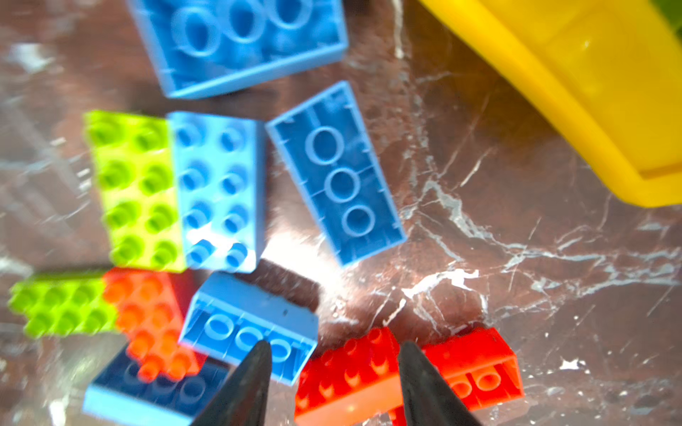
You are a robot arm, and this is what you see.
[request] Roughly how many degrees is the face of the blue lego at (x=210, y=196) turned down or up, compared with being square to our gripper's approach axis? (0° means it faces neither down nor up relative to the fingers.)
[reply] 5° up.
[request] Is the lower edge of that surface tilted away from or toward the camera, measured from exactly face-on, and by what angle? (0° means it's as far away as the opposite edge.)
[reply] 20° away from the camera.
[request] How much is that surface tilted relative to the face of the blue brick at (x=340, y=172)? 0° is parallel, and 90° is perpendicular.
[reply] 1°.
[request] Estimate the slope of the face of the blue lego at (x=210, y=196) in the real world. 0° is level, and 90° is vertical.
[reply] 2°.
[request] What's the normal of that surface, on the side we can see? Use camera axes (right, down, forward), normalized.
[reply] (0.05, 0.36, -0.93)
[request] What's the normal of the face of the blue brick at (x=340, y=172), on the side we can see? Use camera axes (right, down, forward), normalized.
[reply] (0.03, 0.36, -0.93)
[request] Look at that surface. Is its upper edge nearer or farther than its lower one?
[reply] Nearer.
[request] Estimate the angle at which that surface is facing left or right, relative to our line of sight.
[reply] 1° right.
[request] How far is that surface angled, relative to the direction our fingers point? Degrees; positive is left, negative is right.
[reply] 0
